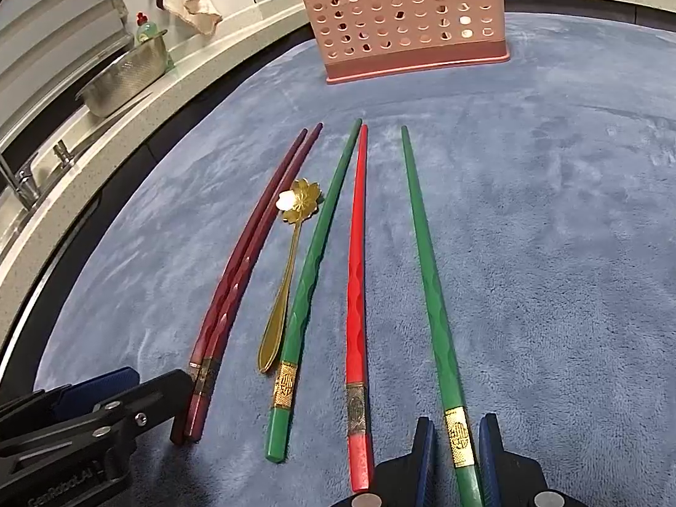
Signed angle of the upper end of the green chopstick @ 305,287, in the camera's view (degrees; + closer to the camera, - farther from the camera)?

-46

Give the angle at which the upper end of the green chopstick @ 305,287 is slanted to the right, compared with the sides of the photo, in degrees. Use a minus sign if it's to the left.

14

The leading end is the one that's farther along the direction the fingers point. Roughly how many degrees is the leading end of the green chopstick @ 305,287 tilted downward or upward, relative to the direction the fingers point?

Upward by 44°

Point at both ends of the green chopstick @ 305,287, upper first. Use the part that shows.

360,119 and 274,462

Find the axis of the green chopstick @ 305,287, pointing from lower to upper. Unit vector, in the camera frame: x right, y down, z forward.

(0.16, -0.73, 0.67)

